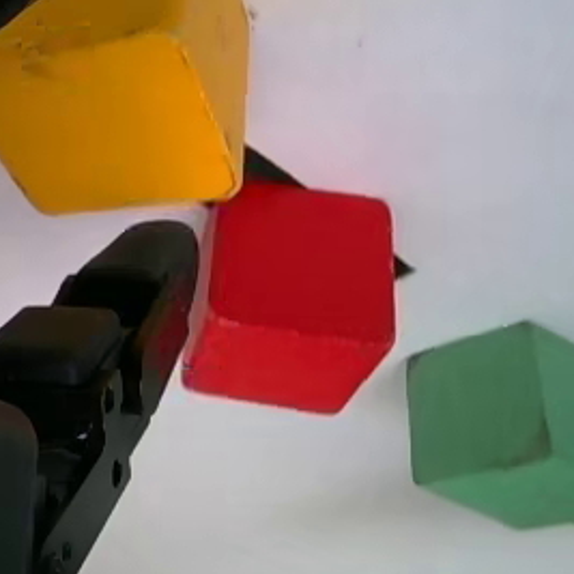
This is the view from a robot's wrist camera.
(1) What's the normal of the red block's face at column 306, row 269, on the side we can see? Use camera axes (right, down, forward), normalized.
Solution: (0.23, -0.48, -0.85)
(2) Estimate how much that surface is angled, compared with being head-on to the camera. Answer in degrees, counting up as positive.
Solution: 31
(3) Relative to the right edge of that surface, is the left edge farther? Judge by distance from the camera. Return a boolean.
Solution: false
